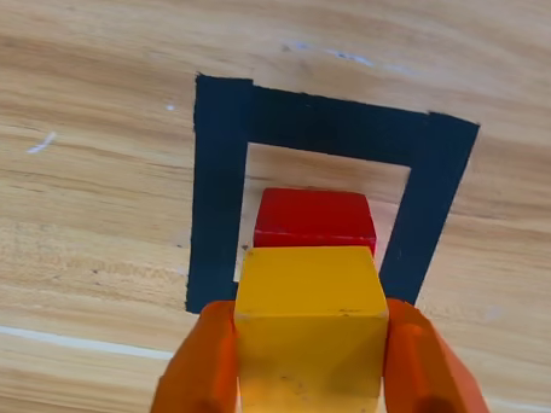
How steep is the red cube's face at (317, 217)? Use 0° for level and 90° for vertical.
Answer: 89°
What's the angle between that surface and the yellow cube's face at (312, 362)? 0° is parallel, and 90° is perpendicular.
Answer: 90°
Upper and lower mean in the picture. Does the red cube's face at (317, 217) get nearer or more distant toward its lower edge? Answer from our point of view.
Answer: nearer
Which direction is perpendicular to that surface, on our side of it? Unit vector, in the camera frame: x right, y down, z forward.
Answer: x=0.03, y=-0.92, z=-0.40
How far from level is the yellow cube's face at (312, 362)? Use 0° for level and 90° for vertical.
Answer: 2°
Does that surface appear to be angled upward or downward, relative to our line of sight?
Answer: downward
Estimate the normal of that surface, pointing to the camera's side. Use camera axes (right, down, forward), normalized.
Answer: x=-0.04, y=0.40, z=-0.92
